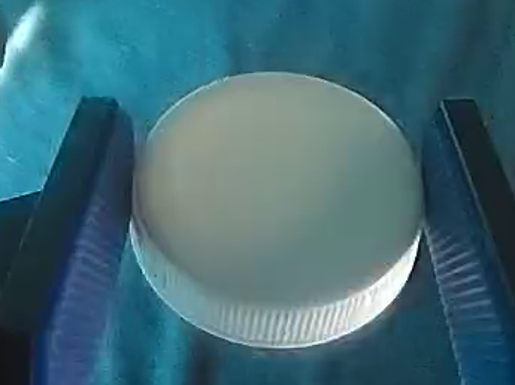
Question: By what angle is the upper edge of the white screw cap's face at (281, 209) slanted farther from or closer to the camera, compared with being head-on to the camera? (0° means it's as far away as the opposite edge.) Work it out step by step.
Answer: Normal (right, down, forward): x=-0.07, y=-0.40, z=-0.91
Result: 23 deg farther

